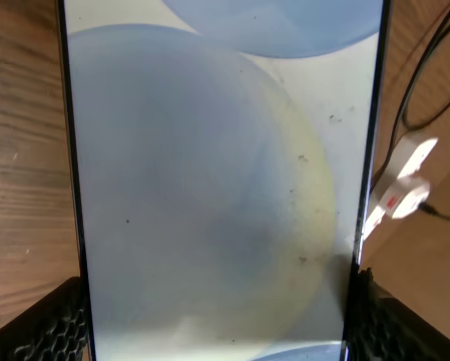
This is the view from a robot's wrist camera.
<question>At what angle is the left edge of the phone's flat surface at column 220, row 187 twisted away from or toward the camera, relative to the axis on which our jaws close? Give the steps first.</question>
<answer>Normal (right, down, forward): (0.08, 0.28, -0.96)
Line between the fingertips: (1.00, 0.01, 0.06)
Result: Toward by 1°</answer>
